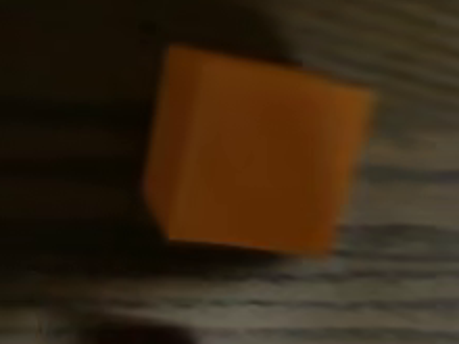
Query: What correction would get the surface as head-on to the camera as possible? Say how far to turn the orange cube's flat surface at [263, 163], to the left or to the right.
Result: turn it left by 19 degrees
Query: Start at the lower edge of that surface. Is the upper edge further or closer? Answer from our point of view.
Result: closer
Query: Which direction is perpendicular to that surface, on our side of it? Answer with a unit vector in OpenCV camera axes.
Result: [0.27, 0.25, -0.93]
